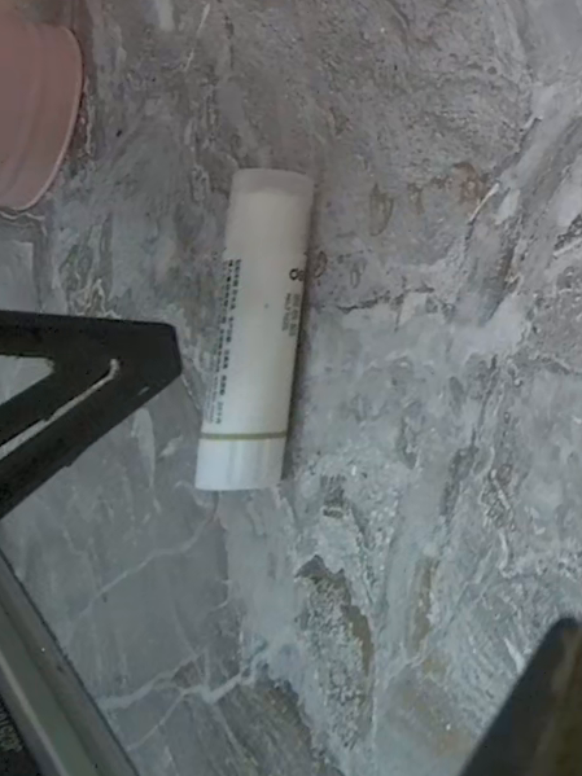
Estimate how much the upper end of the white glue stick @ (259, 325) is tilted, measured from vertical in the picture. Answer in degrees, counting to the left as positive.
-7
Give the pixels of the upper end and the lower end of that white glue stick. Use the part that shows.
(277, 170) and (239, 489)
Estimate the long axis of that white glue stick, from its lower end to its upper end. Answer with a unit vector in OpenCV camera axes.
[0.06, -1.00, -0.03]
